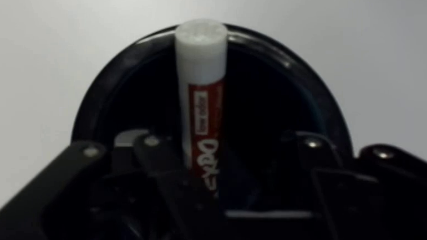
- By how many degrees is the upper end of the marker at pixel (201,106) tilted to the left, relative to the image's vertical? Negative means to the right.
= 1
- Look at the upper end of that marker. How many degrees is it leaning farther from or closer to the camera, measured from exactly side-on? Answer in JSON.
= {"direction": "closer", "degrees": 40}
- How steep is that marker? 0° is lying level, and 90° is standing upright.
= 46°
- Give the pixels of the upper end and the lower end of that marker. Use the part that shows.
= (200,19) and (202,195)
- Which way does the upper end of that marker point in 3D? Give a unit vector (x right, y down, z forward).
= [0.01, -0.77, -0.64]
